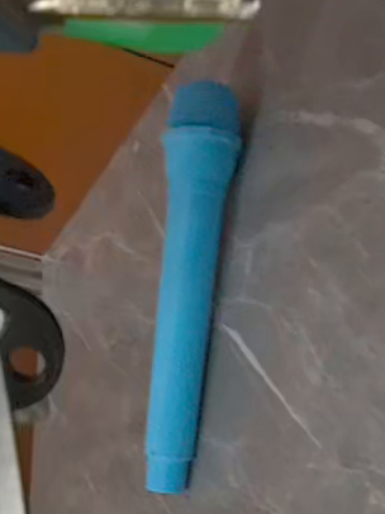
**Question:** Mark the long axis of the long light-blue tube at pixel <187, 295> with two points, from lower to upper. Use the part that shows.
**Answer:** <165, 494> and <211, 81>

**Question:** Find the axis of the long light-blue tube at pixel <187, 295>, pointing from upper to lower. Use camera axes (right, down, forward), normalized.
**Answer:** [-0.11, 0.98, -0.13]

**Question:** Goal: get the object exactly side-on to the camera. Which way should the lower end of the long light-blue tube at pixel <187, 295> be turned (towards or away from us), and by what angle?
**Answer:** Turn it away from us by 6°.

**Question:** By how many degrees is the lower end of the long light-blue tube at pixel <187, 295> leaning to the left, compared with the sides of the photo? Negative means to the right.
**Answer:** 6

